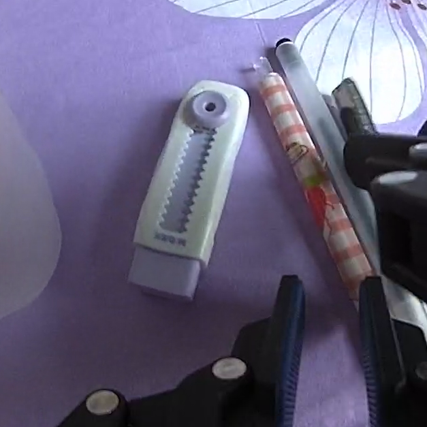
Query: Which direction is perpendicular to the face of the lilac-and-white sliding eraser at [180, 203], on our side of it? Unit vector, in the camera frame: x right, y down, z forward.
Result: (-0.03, -0.37, -0.93)
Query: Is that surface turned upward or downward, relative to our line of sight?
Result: Upward
